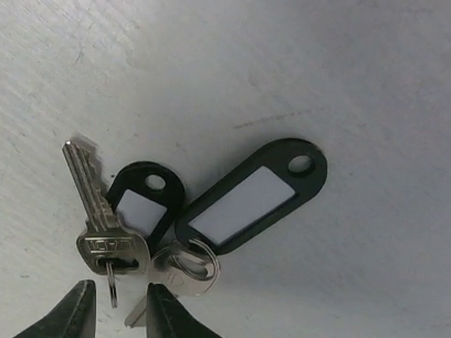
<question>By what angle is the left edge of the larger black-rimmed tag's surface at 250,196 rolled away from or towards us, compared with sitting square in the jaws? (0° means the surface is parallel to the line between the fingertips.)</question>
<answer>9 degrees away from us.</answer>
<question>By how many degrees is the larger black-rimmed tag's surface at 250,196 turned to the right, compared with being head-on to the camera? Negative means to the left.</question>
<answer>4</answer>
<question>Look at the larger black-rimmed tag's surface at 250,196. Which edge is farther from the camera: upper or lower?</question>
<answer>The lower edge.</answer>
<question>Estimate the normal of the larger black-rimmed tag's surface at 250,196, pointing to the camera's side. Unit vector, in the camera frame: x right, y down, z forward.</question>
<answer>[0.01, 0.56, -0.83]</answer>
